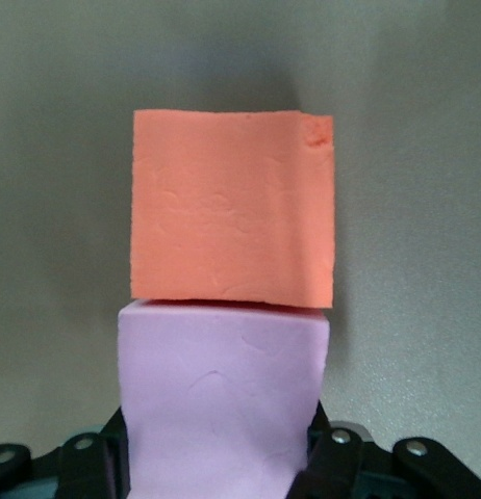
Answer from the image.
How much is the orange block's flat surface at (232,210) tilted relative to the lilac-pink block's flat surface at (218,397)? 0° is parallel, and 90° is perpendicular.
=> 4 degrees.
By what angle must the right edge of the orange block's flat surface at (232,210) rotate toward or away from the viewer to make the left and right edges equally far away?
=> Turn it 6 degrees away from the viewer.
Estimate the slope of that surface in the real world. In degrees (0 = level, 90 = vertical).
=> 3 degrees.
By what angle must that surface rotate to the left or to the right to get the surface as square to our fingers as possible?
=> Turn it 4 degrees to the right.
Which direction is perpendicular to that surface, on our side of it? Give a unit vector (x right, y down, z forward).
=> x=-0.09, y=-0.01, z=-1.00
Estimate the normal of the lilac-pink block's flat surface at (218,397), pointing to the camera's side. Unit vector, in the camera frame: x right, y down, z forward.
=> x=-0.05, y=0.04, z=-1.00
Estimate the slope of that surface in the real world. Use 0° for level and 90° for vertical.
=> 6 degrees.
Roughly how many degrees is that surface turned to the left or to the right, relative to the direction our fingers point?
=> 2 degrees to the left.
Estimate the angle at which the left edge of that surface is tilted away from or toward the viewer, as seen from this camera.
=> 6 degrees away from the viewer.
